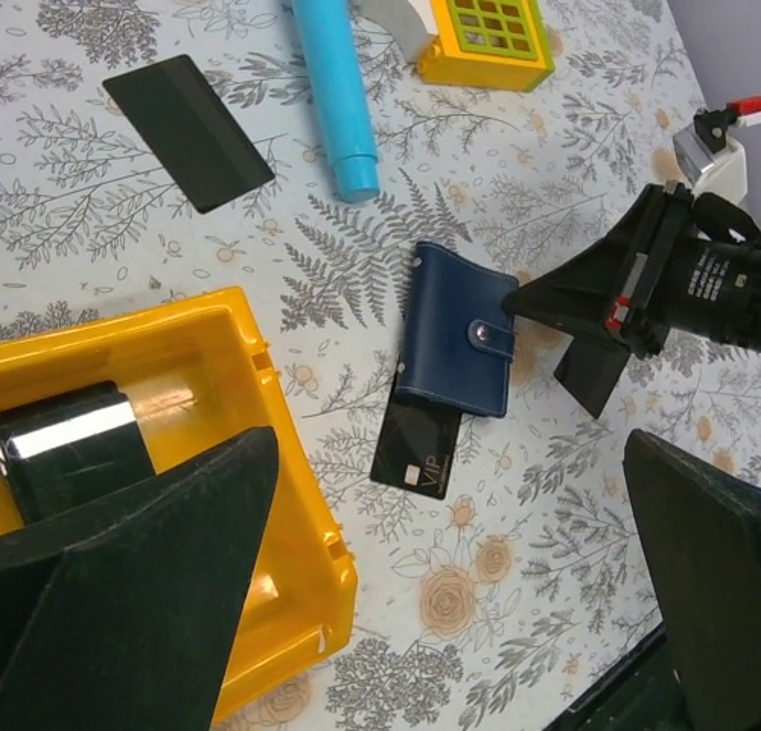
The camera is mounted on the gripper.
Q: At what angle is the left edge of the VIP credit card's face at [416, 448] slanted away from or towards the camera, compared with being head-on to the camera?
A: 28° towards.
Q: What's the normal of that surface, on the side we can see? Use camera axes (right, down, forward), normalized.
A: x=0.42, y=-0.19, z=-0.89
